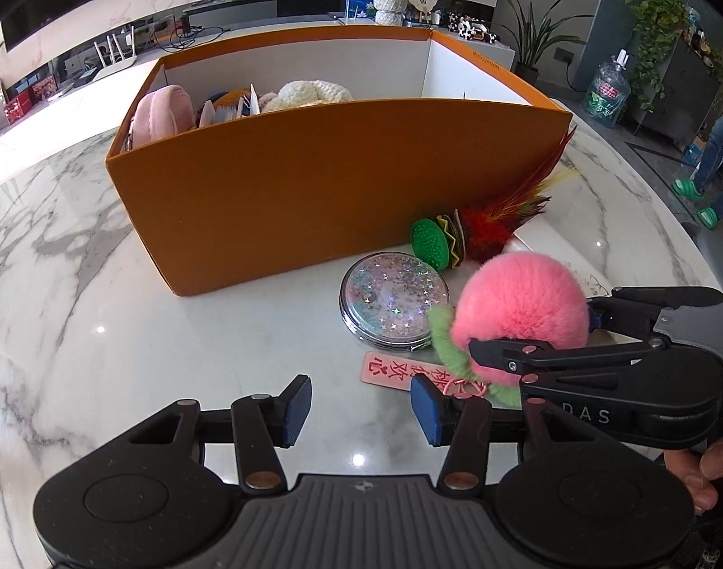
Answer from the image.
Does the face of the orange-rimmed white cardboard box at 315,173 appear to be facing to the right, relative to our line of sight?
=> Yep.
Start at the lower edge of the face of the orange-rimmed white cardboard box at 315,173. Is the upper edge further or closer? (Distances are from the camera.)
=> Closer.
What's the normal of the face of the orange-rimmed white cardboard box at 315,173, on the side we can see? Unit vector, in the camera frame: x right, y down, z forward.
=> (0.33, 0.78, -0.54)
